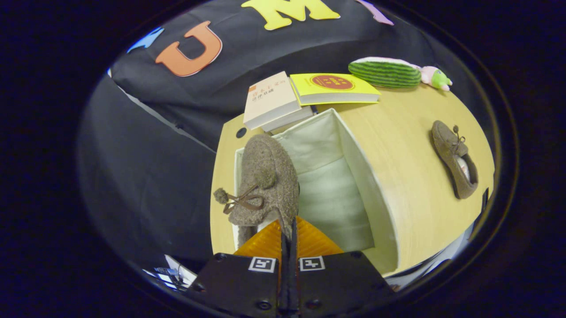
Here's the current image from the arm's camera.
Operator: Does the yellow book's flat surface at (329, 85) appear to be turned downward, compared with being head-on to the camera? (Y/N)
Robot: N
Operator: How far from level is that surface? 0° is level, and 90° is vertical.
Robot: 20 degrees
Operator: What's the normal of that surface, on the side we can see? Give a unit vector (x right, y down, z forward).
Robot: x=-0.11, y=-0.52, z=-0.85
